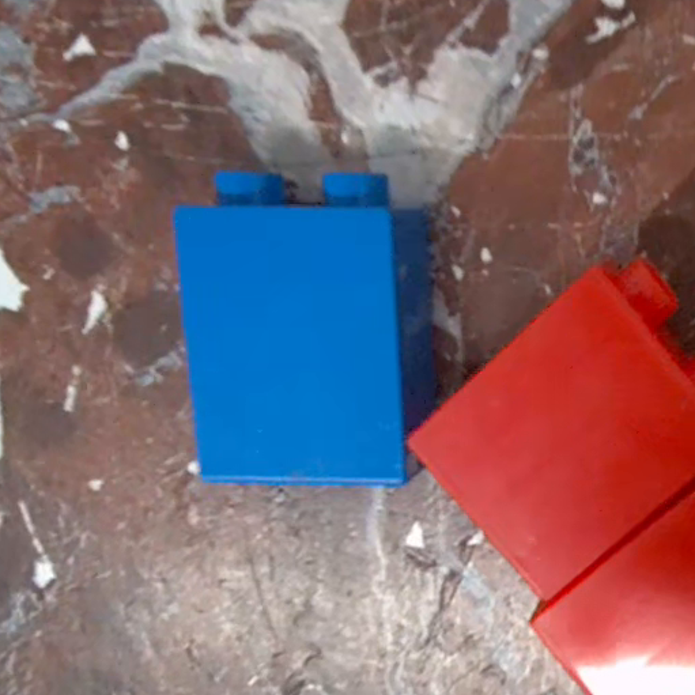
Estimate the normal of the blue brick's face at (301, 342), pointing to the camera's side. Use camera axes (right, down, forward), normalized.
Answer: [-0.38, 0.16, -0.91]
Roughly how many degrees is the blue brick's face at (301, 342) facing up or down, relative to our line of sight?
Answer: 10 degrees down.
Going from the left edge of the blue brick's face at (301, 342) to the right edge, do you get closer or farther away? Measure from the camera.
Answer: Closer.
